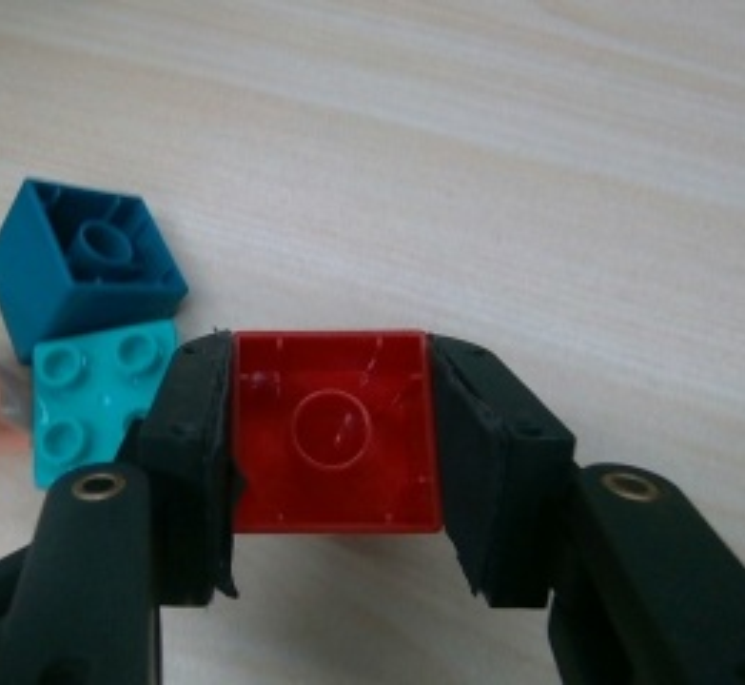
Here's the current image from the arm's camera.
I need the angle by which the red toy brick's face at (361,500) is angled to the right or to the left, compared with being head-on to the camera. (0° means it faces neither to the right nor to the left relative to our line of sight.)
6 degrees to the right
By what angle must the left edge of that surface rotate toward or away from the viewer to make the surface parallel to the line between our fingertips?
turn it 2 degrees toward the viewer
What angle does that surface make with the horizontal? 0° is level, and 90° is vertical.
4 degrees
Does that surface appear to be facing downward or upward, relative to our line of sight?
upward
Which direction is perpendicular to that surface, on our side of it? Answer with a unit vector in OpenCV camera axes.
[0.11, -0.39, -0.91]
